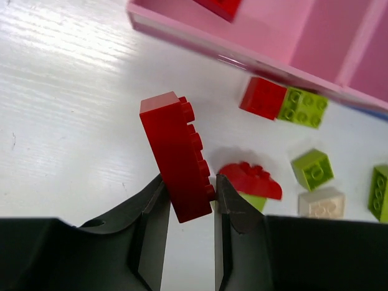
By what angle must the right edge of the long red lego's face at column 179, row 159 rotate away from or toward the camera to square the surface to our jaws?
Turn it toward the camera by 5 deg
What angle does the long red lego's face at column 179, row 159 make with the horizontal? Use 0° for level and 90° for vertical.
11 deg
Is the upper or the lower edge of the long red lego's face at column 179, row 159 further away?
Lower
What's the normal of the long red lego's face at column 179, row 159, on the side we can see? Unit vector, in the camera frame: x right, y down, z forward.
x=0.06, y=0.43, z=-0.90
